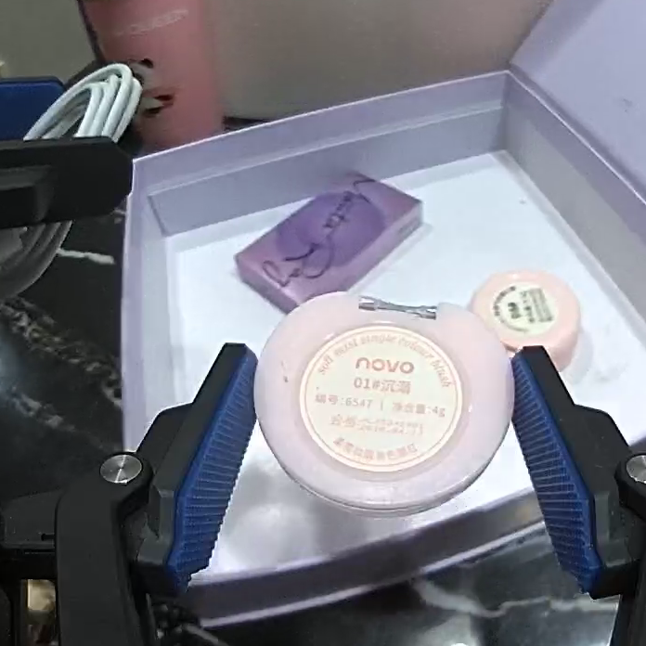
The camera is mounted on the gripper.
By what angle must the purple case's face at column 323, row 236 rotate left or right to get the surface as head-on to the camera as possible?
Turn it 11° right.

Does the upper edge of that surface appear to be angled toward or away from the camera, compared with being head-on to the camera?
Away from the camera.

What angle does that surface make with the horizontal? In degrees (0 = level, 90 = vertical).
1°.

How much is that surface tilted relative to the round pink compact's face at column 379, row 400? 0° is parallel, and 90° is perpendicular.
9°.

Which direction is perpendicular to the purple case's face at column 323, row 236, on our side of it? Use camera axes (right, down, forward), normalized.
[-0.15, -0.59, -0.80]

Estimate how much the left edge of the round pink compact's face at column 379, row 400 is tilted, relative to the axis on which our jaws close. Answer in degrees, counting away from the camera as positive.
1

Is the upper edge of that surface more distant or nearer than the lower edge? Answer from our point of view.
More distant.

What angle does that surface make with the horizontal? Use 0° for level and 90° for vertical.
11°.

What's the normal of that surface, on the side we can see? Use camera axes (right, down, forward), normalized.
[-0.10, -0.46, -0.88]

